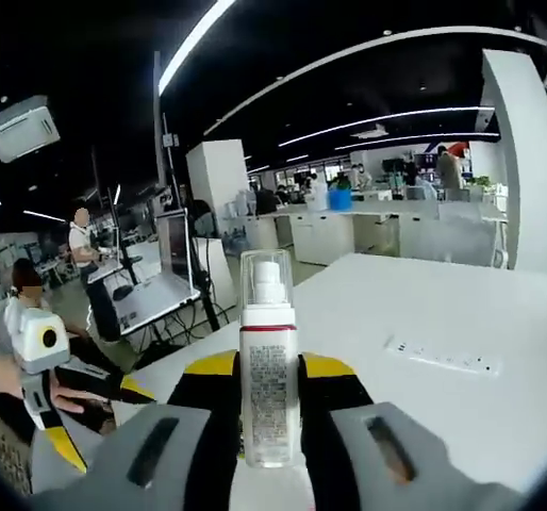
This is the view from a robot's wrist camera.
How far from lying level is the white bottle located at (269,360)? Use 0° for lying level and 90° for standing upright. 53°
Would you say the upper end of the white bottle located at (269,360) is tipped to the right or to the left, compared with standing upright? To the right
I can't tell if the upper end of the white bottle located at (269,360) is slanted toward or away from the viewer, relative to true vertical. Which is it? Away from the viewer
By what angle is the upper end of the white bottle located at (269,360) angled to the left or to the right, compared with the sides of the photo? 2° to the left
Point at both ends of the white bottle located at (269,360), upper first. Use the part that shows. (266,251) and (273,466)
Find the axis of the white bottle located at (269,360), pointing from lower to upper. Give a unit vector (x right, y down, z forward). [-0.03, -0.94, 0.35]
